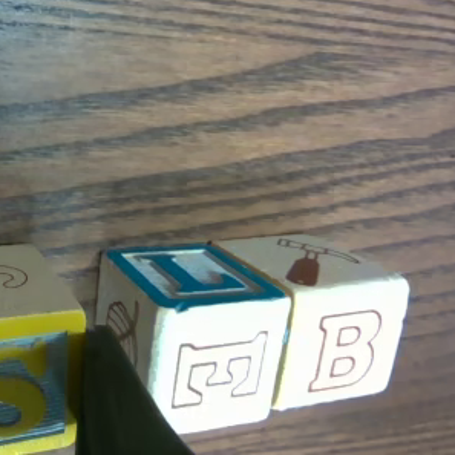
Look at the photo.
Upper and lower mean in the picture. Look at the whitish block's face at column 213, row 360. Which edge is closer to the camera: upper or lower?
the upper edge
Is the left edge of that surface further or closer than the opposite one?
closer
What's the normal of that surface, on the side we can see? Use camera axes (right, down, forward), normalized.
[0.59, 0.31, -0.75]
